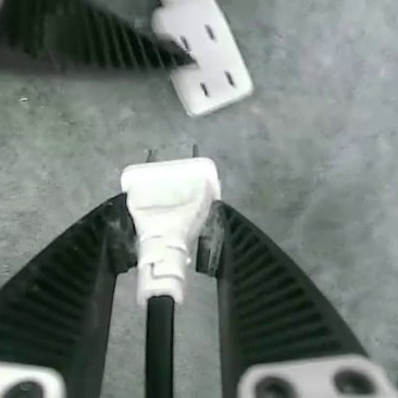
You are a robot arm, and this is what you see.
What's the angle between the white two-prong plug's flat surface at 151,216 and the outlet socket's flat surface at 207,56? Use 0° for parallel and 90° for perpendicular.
42 degrees
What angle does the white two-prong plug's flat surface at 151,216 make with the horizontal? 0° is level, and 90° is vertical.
48 degrees
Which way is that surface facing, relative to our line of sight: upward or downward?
Up
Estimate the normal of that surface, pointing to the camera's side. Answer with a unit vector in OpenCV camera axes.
x=-0.01, y=-0.52, z=-0.85
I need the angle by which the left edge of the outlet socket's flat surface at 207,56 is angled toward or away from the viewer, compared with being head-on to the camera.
Toward by 9 degrees
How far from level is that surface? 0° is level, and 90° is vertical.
8 degrees
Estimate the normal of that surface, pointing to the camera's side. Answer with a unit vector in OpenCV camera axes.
x=0.15, y=0.17, z=-0.98
